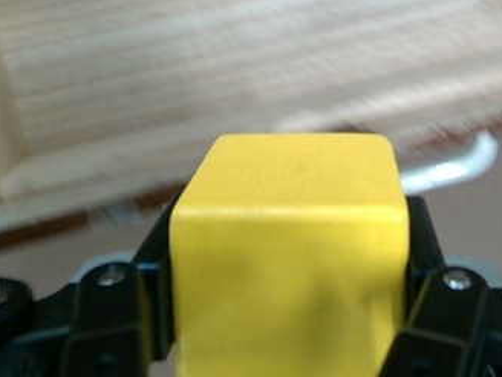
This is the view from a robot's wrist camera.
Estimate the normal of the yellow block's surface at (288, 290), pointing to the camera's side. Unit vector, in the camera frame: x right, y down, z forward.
x=-0.09, y=0.39, z=-0.92
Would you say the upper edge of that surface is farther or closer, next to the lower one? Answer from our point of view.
closer
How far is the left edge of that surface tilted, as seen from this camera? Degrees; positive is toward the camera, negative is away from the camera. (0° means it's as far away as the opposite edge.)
-2
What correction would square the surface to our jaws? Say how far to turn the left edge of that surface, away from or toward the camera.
turn it 2 deg away from the camera
